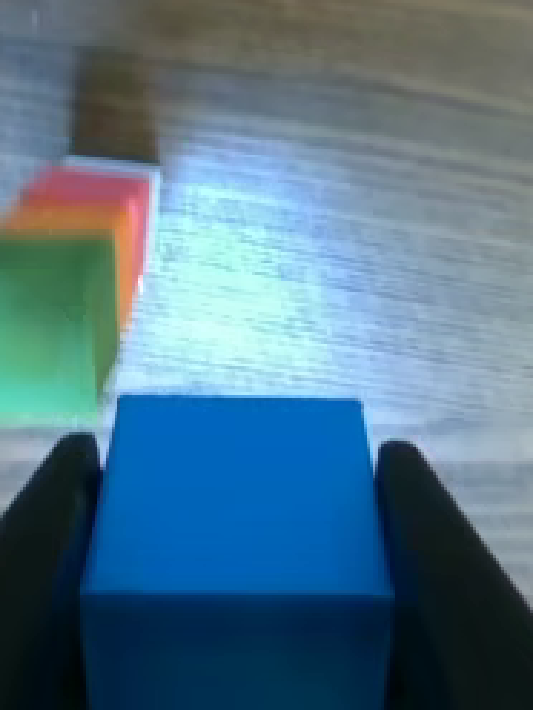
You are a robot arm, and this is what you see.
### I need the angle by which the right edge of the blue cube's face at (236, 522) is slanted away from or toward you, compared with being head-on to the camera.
Away from me by 2°.

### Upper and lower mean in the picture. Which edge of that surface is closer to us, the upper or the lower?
The lower edge.

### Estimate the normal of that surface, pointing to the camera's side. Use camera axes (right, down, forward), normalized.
x=0.05, y=-0.80, z=-0.59

